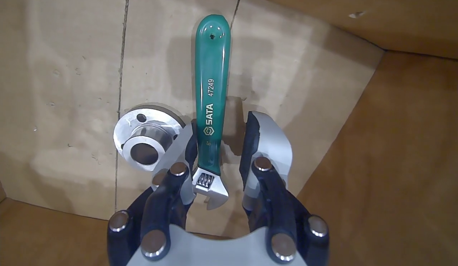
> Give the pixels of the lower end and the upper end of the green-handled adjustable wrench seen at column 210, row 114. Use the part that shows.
column 205, row 209 and column 215, row 14
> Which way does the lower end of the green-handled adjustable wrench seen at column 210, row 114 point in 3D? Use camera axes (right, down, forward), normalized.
[-0.09, 0.90, 0.42]
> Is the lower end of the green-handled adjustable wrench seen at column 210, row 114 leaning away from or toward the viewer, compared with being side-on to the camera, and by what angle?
26° away from the viewer
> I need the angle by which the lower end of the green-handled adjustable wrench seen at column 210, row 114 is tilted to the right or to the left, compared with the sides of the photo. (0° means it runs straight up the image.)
3° to the left
